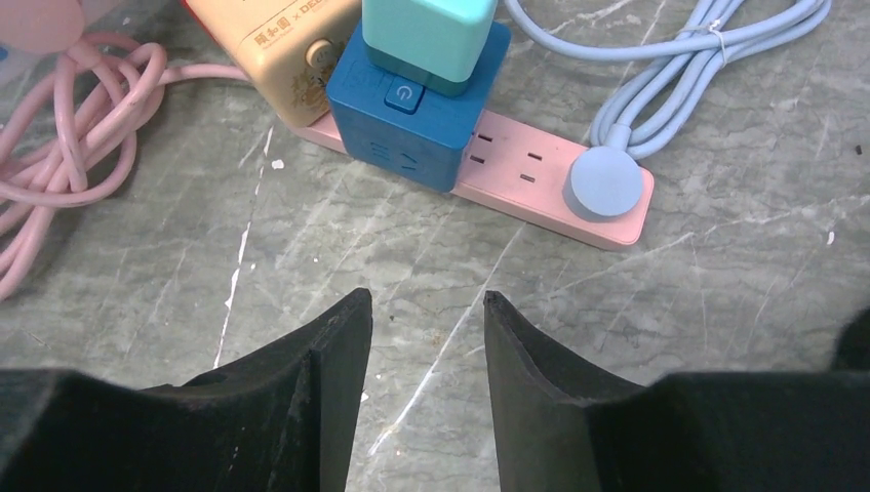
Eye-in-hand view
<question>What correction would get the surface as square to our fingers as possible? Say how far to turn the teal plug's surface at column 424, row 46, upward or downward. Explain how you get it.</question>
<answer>Normal (right, down, forward): x=-0.32, y=0.90, z=-0.28
Fingers: x=0.02, y=-0.77, z=0.64
Result: turn it up by 22°</answer>
